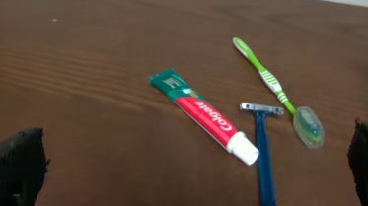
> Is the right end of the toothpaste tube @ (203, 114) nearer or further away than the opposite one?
nearer
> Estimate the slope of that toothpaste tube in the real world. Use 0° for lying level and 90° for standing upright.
2°
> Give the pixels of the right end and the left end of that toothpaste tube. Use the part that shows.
(255, 160) and (156, 70)
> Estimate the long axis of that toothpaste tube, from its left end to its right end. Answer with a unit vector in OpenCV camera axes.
[0.61, 0.55, -0.57]
